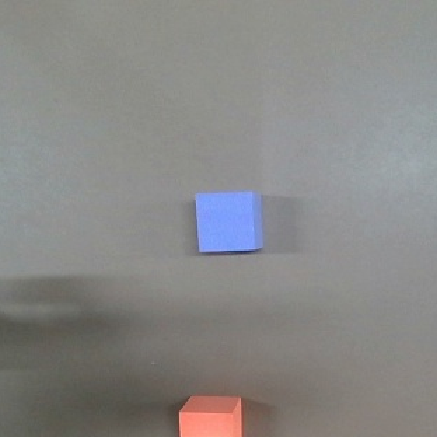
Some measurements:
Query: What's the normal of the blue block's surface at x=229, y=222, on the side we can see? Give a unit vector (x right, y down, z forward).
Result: x=-0.22, y=-0.04, z=-0.98
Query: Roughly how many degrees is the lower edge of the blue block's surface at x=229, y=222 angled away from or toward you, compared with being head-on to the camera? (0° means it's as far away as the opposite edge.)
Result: toward by 2°
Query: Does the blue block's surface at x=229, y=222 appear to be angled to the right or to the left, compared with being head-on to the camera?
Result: left
